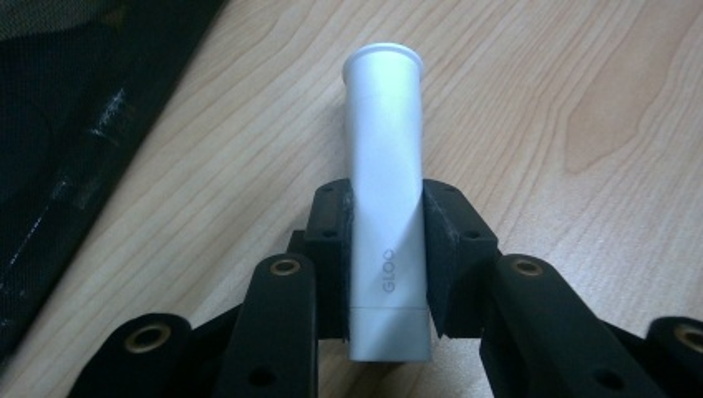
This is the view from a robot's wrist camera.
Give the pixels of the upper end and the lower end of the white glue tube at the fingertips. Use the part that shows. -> <385, 43> and <391, 361>
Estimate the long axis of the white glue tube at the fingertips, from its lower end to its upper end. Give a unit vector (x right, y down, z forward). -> (0.00, -0.99, 0.16)
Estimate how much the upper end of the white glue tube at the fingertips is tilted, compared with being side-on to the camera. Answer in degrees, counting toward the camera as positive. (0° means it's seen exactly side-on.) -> -10
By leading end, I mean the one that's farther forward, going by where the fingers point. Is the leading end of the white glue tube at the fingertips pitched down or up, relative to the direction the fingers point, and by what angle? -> Up by 63°
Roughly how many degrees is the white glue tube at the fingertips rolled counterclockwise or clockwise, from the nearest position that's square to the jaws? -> 0°
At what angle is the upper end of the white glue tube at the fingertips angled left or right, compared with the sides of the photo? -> Left by 1°
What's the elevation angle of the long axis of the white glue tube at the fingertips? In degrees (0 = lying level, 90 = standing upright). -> 14°
